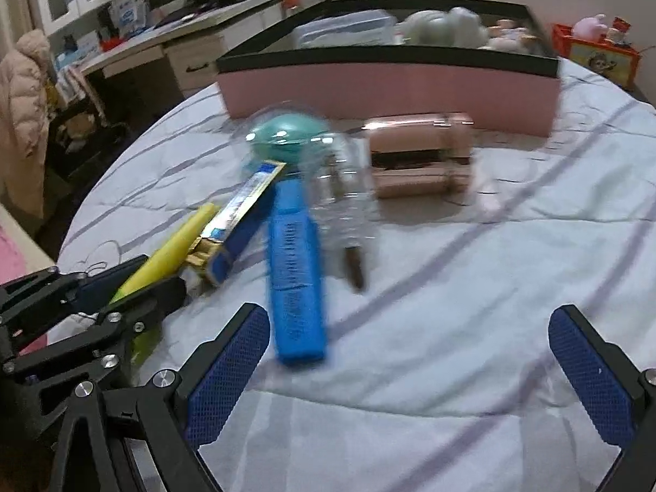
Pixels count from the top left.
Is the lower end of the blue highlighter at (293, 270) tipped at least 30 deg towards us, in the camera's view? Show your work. Ends: lower (305, 363); upper (288, 177)
Axis, upper to lower (right, down, forward): (0.12, 0.77, -0.63)
Result: yep
